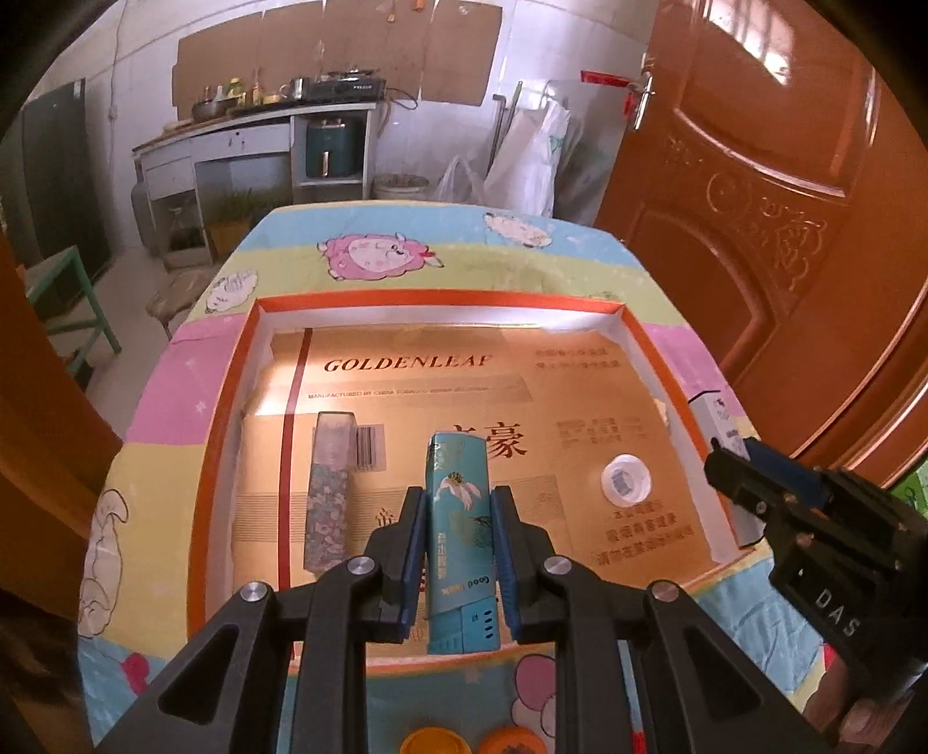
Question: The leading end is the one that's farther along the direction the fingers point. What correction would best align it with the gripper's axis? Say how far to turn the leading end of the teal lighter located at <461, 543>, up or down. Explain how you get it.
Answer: Ends: upper <456, 431>; lower <466, 653>
Axis, lower to upper (right, down, forward): (-0.05, -0.78, 0.62)
Fingers: (-0.02, -0.19, 0.98)
Result: turn it 41 degrees down

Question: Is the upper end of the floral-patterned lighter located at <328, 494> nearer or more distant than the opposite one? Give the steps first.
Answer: Ends: upper <338, 410>; lower <323, 577>
Axis, lower to upper (right, down, forward): (-0.06, -0.79, 0.61)
Result: more distant

